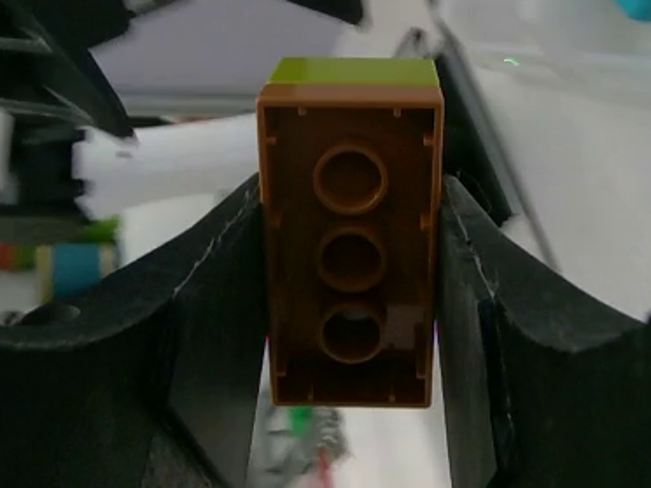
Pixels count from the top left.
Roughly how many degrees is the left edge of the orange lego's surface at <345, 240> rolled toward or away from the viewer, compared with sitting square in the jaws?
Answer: Toward by 1 degree.
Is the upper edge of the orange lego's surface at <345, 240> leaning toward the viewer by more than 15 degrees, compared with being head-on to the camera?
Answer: Yes.
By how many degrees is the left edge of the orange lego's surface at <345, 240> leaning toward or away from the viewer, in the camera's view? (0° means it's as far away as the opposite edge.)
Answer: Away by 3 degrees.
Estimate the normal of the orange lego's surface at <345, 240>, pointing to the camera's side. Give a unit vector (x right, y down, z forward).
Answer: [-0.07, 0.44, -0.90]
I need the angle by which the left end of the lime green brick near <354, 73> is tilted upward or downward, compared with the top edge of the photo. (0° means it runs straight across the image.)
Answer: Up by 1 degree.
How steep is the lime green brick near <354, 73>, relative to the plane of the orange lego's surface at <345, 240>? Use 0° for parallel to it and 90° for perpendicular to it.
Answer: 0 degrees.
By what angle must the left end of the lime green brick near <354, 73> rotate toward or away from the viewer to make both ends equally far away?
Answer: Turn it toward the viewer by 2 degrees.
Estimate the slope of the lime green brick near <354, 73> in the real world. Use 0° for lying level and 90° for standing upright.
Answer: 66 degrees.
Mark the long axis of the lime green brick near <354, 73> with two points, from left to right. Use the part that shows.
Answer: <270, 72> and <438, 74>
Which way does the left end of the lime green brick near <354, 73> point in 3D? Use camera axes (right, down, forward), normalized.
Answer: [-1.00, -0.02, 0.07]
